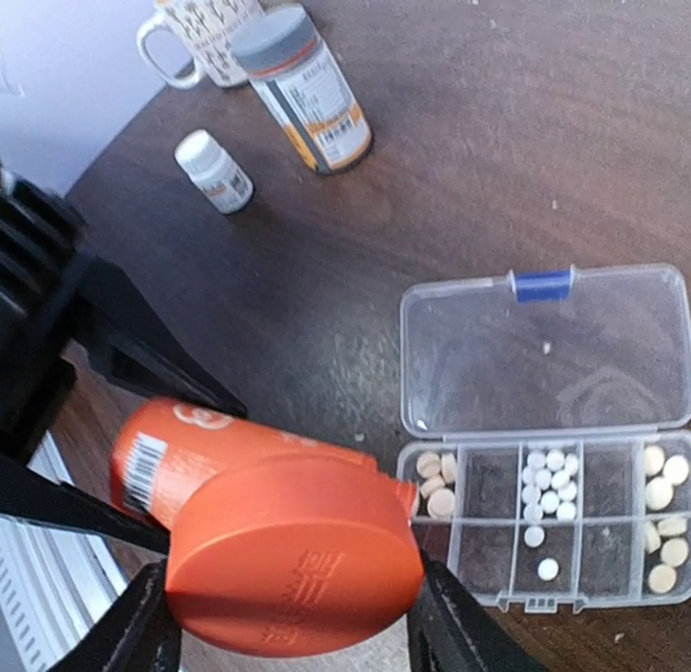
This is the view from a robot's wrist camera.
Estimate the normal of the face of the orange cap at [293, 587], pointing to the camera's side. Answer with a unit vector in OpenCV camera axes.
x=0.20, y=0.36, z=-0.91
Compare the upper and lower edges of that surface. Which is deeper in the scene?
Lower.
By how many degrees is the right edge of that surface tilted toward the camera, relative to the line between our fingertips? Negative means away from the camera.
-5
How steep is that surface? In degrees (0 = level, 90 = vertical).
59 degrees.
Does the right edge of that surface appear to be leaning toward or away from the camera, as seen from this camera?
Away.
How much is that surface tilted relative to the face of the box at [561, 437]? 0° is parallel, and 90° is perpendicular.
61 degrees.
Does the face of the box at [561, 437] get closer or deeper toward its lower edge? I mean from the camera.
Closer.
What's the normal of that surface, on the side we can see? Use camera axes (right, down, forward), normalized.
x=-0.38, y=-0.46, z=-0.80
